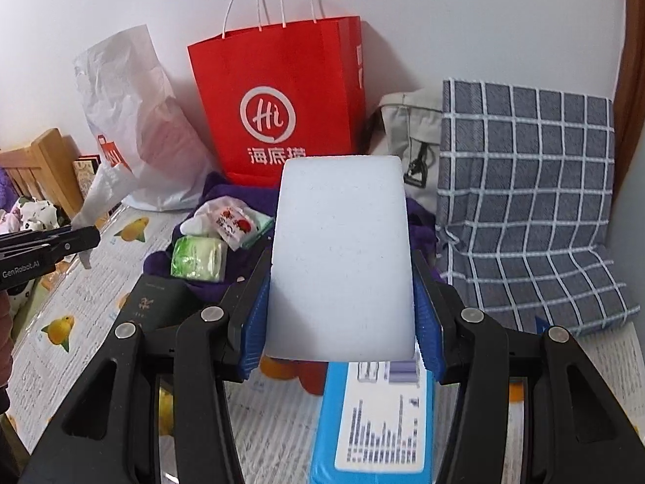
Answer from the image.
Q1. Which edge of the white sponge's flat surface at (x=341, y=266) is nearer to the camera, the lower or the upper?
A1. Lower

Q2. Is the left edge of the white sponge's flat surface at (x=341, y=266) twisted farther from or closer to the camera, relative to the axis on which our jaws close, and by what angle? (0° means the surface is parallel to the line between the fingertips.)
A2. Farther by 3 deg

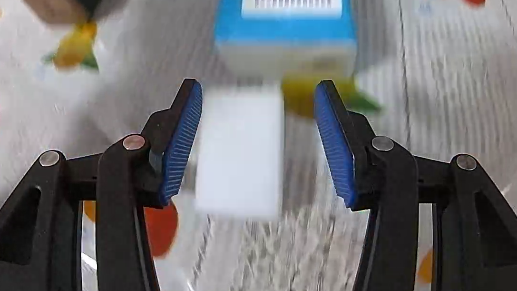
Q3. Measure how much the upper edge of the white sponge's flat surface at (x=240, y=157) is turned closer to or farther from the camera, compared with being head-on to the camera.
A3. Farther by 6 deg

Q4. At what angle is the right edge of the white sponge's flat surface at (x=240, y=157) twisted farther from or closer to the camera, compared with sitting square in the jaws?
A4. Closer by 8 deg

